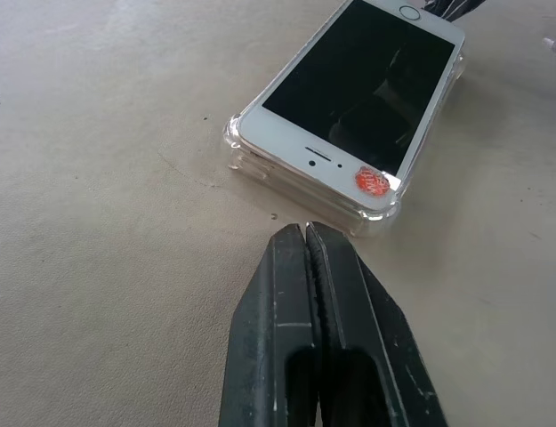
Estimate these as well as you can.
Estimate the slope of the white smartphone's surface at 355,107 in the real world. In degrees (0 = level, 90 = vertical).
6 degrees
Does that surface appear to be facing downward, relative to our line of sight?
no
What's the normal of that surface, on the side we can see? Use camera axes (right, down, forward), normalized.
(0.16, -0.45, -0.88)
